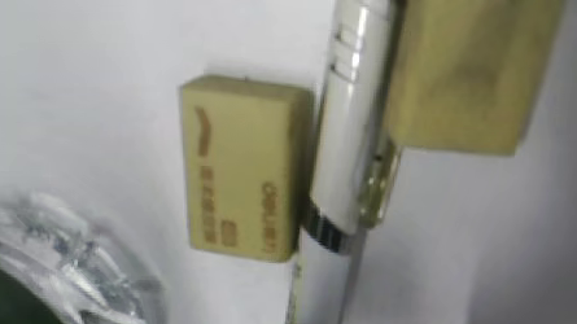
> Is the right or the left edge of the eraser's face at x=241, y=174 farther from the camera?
the left edge
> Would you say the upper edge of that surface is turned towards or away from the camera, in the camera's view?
towards the camera
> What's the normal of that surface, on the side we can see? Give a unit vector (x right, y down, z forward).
(-0.26, 0.31, -0.92)
